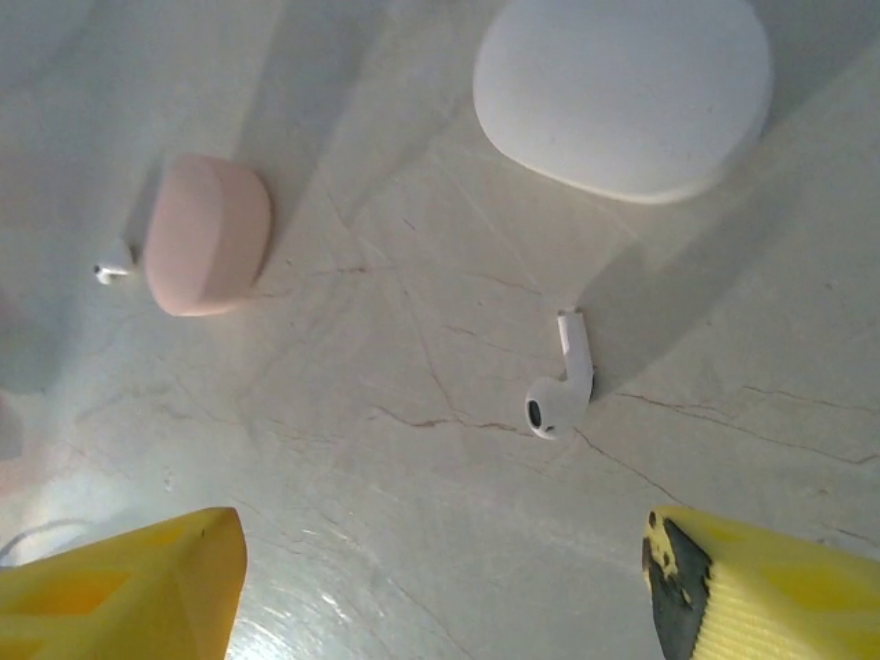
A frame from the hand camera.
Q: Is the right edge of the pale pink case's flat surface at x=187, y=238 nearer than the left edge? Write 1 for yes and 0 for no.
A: 1
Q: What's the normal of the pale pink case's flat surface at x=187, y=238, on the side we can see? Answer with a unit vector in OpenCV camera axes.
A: [-0.51, 0.10, -0.85]
